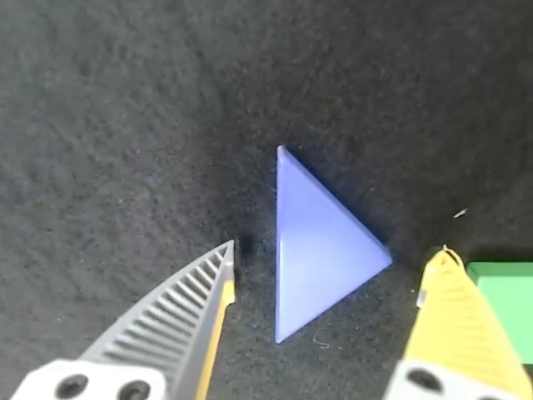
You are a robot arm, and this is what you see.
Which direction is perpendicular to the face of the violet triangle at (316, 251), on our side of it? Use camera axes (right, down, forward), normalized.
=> [-0.03, 0.38, -0.93]
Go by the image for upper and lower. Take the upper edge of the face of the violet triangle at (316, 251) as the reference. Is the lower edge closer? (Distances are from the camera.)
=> no
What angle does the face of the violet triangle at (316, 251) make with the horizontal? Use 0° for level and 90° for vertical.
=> 1°
